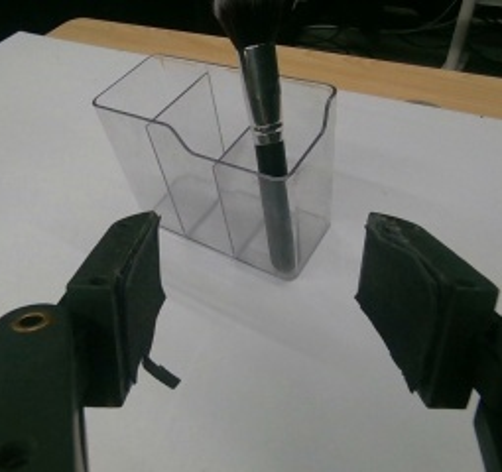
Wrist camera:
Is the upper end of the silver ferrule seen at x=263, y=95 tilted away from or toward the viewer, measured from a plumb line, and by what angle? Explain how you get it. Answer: Ends: upper x=257, y=45; lower x=268, y=142
Axis, lower to upper (right, down, forward): [-0.13, -0.91, -0.39]
Up: [-0.11, -0.64, -0.76]
Result: 27 degrees away from the viewer.
